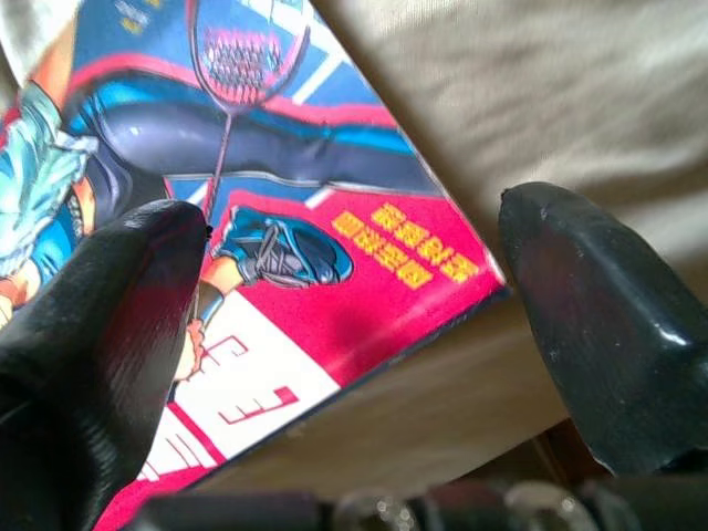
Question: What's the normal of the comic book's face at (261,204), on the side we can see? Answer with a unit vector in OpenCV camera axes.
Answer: [-0.35, 0.00, -0.94]

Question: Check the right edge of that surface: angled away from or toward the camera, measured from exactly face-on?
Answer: Toward the camera.

